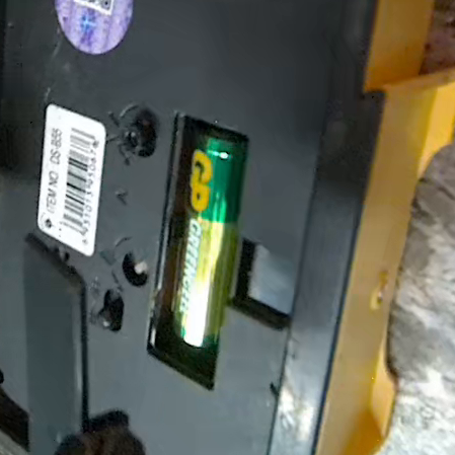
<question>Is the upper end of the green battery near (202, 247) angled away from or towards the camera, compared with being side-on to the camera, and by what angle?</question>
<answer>27° towards the camera</answer>
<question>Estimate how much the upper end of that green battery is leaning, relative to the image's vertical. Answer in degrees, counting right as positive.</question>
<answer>7</answer>
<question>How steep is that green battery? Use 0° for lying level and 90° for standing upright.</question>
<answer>0°</answer>
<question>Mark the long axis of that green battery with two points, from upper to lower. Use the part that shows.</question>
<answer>(218, 123) and (185, 379)</answer>
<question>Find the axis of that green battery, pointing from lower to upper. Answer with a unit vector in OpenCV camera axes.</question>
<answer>(0.15, -0.90, -0.41)</answer>
